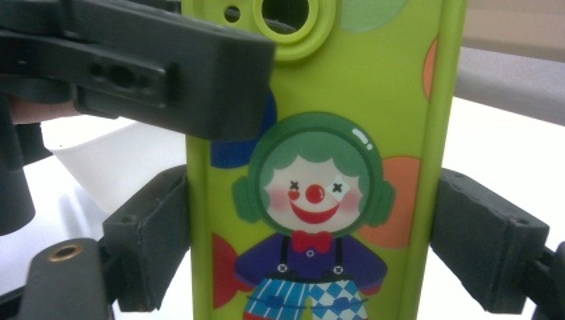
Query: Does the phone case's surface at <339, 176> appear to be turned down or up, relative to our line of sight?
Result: down
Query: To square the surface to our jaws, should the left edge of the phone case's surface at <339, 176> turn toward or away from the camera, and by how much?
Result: turn it 2° toward the camera
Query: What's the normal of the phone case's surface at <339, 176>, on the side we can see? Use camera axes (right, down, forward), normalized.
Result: x=-0.02, y=0.23, z=-0.97
